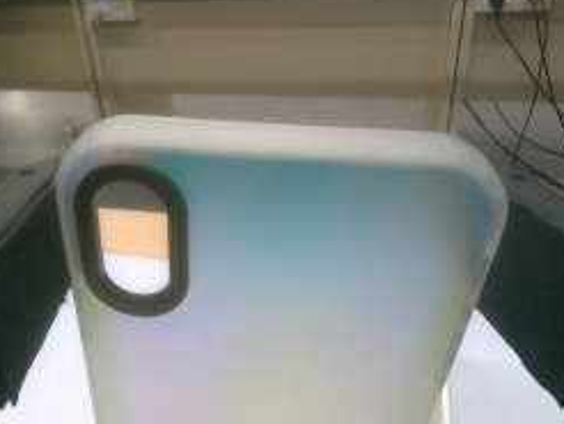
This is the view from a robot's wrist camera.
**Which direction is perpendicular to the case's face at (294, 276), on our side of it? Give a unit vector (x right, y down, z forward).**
[0.06, 0.53, -0.85]

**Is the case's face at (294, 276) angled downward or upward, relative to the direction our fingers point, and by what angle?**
Downward by 7 degrees

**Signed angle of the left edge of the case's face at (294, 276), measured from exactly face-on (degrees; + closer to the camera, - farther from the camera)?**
6

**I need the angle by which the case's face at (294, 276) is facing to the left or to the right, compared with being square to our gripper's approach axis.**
To the left by 3 degrees

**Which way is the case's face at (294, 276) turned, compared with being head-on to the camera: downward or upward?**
Downward

